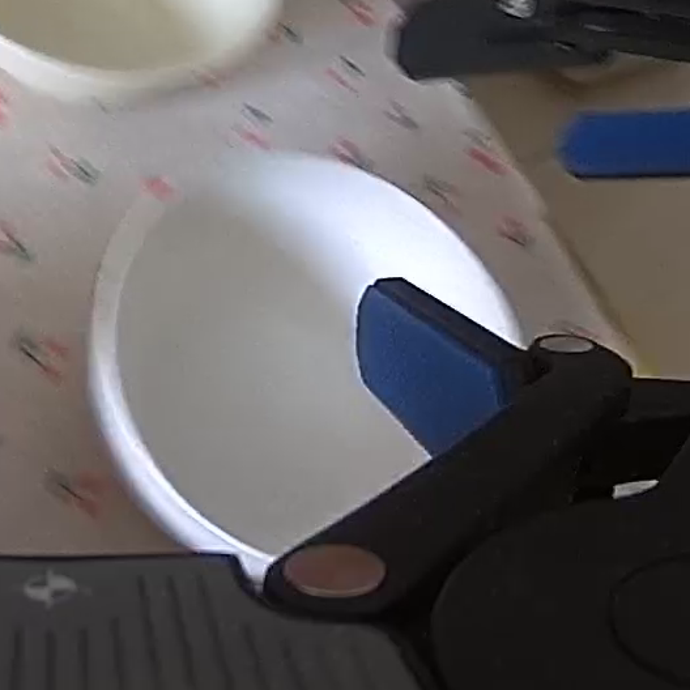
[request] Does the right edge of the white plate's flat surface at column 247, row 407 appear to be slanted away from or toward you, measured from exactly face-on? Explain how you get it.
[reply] Normal (right, down, forward): x=0.43, y=-0.41, z=-0.80
Result: away from me
